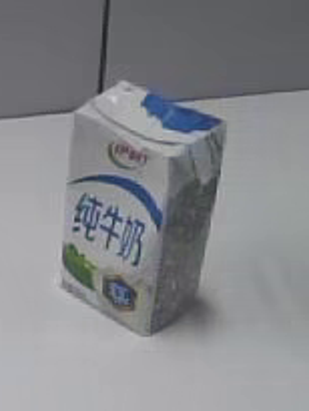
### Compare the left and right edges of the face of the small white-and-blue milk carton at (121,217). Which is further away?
the left edge

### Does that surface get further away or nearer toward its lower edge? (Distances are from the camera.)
further away

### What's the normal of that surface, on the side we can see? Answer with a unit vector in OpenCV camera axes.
x=-0.63, y=0.39, z=-0.67

